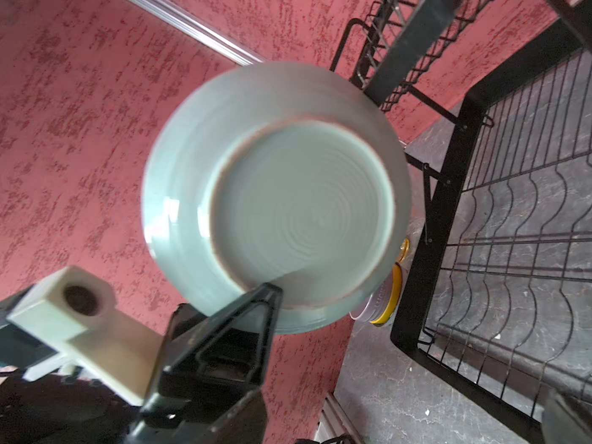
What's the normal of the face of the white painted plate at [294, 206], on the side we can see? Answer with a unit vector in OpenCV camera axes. [0.25, 0.24, -0.94]
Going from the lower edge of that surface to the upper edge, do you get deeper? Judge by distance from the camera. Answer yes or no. no
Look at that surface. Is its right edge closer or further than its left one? further
